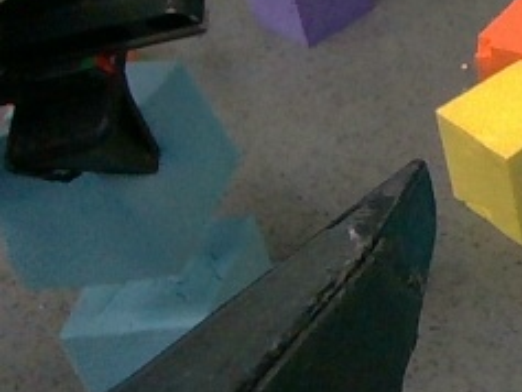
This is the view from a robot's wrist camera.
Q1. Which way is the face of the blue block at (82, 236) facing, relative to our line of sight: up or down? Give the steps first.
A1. Normal (right, down, forward): x=-0.24, y=0.67, z=-0.70
Result: Down.

